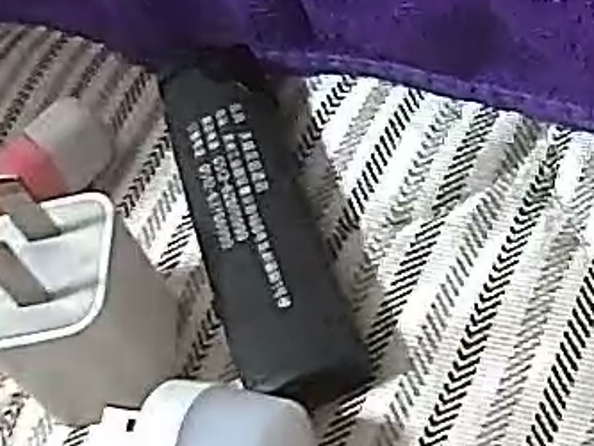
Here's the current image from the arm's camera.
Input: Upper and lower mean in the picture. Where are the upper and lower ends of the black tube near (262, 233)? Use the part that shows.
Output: (210, 51) and (322, 412)
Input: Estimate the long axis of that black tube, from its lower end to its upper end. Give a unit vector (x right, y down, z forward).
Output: x=-0.25, y=-0.72, z=0.64
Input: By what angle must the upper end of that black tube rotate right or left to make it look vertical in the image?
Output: Turn it 17 degrees right.
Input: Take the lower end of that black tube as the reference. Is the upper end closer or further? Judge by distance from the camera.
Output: Further.
